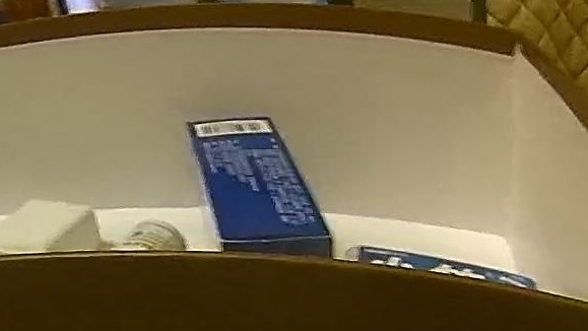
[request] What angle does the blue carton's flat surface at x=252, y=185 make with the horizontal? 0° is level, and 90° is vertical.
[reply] 0°
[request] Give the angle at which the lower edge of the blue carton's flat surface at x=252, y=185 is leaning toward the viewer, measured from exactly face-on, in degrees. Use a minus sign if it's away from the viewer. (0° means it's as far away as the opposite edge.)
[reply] 64
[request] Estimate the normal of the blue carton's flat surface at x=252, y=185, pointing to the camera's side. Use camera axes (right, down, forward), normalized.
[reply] x=-0.01, y=-0.91, z=-0.41
